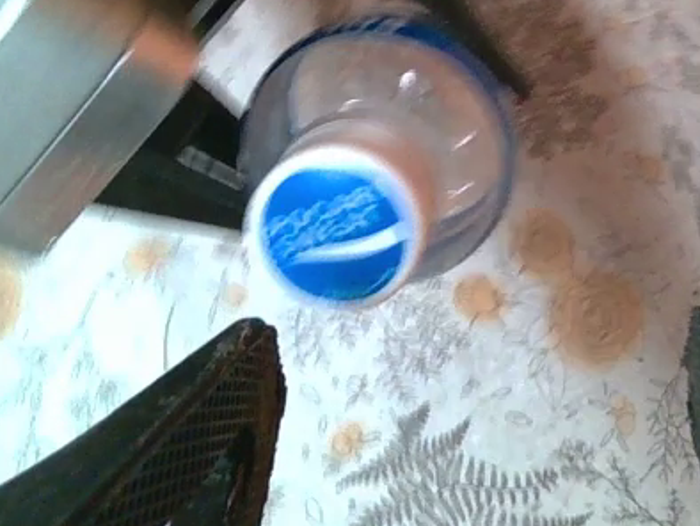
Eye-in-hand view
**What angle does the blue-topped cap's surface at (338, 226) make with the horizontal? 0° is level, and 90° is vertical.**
28°

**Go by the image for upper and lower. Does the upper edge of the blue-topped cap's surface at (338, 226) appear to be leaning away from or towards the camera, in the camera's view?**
towards

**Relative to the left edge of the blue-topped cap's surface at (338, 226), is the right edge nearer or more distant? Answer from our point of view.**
nearer

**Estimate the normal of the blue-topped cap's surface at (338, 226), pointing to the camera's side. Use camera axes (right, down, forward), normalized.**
x=-0.13, y=0.41, z=-0.90

